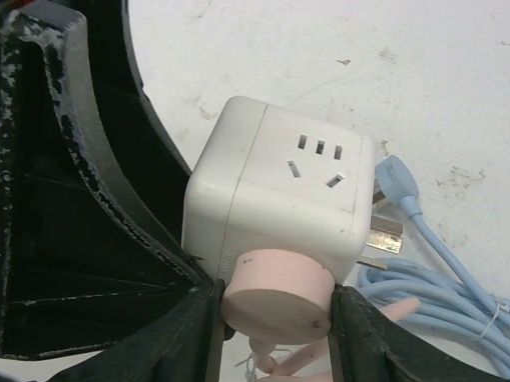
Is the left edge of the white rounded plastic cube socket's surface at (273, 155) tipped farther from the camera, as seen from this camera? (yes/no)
No
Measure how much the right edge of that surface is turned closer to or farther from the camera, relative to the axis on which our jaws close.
10° farther
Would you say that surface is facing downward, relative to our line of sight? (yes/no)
No
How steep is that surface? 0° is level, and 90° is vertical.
22°
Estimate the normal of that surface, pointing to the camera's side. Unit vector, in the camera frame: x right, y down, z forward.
x=0.13, y=-0.65, z=-0.75
